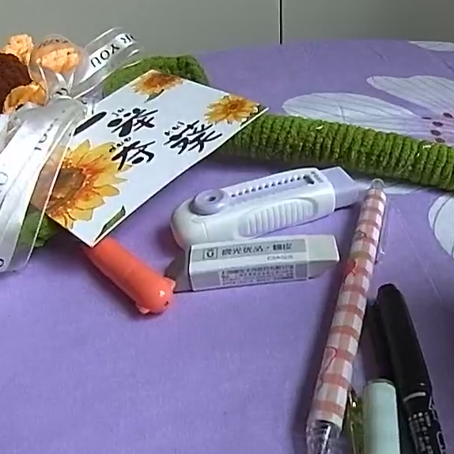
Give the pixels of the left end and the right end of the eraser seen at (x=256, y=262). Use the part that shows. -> (x=175, y=273) and (x=339, y=255)
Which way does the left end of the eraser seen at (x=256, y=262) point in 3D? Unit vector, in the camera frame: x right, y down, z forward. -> [-0.99, 0.10, 0.06]
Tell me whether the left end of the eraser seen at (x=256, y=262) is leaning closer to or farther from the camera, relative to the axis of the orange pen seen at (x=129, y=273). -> Closer.
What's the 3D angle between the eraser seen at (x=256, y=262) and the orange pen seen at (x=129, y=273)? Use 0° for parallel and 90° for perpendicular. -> 49°.
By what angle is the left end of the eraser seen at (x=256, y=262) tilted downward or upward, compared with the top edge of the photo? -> Down by 6°.
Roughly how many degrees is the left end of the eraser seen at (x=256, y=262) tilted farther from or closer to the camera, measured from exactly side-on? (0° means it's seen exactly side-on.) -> 0°.
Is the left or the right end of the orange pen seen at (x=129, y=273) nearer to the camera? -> Right.
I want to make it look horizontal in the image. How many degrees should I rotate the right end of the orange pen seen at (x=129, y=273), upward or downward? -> Turn it up by 40°.
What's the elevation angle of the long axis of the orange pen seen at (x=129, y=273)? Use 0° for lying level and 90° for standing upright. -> 3°.
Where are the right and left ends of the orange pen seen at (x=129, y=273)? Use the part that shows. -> (x=168, y=306) and (x=89, y=240)
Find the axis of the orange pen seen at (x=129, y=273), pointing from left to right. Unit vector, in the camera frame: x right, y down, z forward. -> [0.67, 0.43, -0.61]
